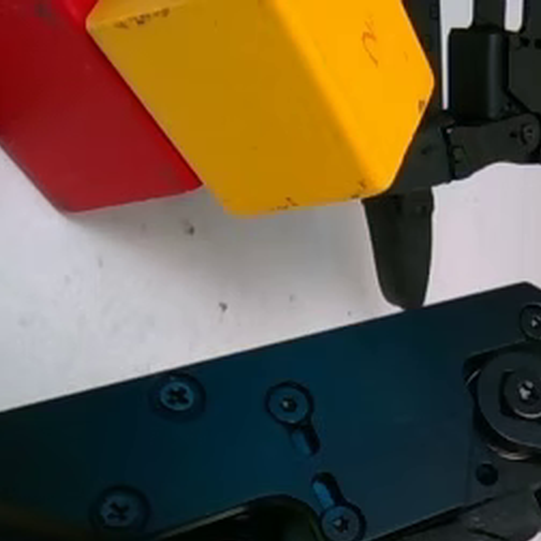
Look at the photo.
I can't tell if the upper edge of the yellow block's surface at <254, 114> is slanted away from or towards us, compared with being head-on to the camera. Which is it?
towards us

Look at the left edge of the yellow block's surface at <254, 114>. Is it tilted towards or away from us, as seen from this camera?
away from us

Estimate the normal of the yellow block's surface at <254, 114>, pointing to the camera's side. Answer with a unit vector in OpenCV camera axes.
(-0.39, 0.66, -0.64)

